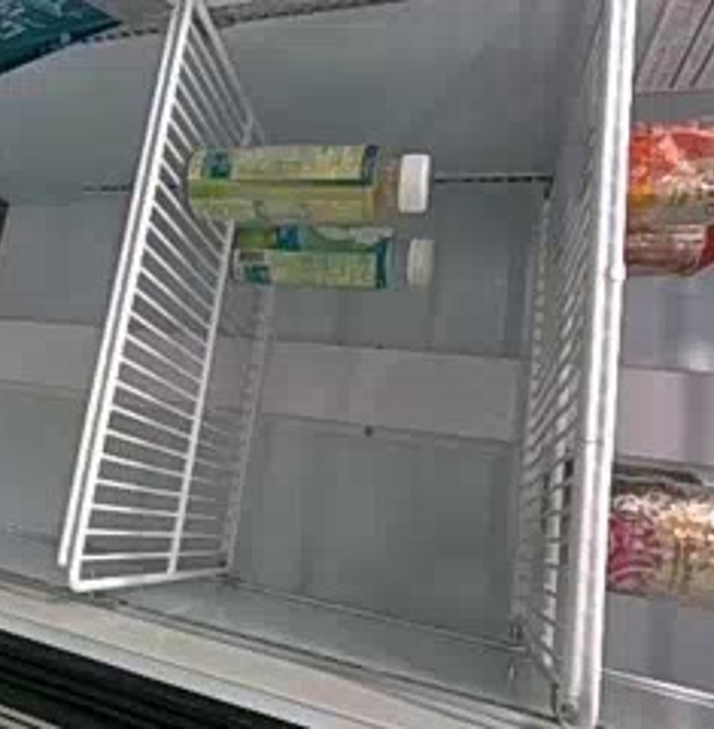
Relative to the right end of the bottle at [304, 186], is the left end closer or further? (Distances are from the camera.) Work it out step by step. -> Ends: left [186, 184]; right [429, 188]
Axis, right to left (right, down, forward): x=-0.99, y=-0.11, z=0.10
Result: further
